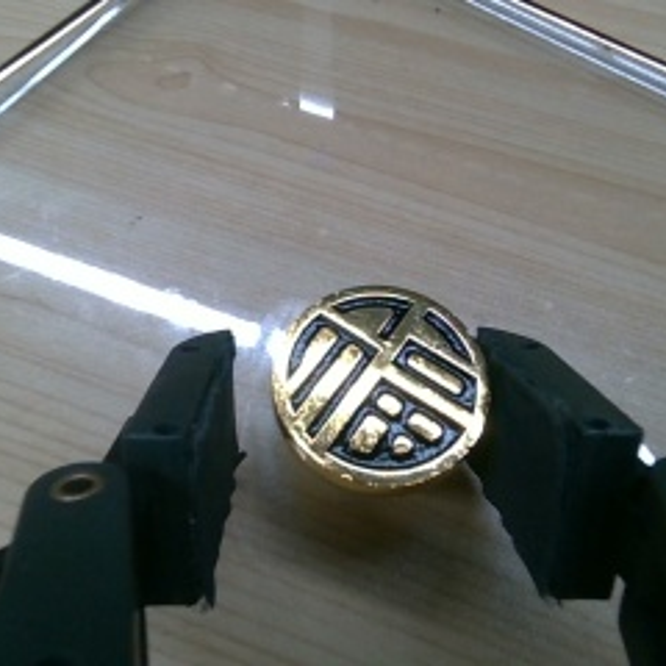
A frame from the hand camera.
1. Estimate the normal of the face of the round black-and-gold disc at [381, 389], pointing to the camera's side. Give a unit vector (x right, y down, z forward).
(0.02, -0.41, -0.91)
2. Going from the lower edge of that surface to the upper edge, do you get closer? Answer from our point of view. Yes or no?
No.
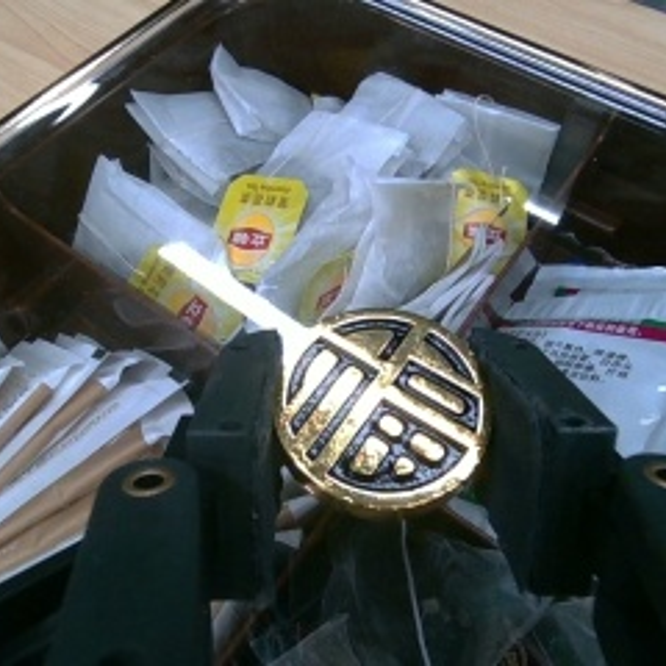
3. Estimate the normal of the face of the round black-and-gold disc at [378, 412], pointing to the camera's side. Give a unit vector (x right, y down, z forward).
(-0.06, -0.60, -0.80)
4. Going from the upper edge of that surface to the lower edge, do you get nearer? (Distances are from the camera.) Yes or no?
Yes.
